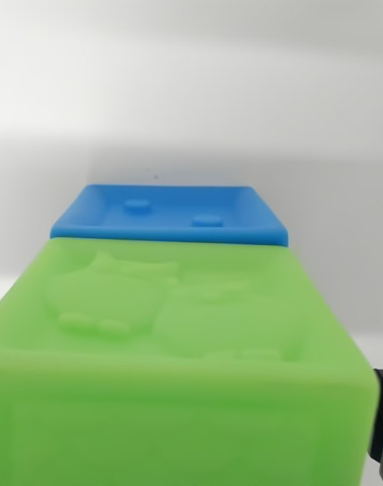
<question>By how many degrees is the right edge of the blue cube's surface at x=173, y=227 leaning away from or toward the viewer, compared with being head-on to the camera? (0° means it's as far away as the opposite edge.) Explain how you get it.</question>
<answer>Normal (right, down, forward): (0.02, -0.96, -0.28)
Result: away from the viewer by 3 deg</answer>
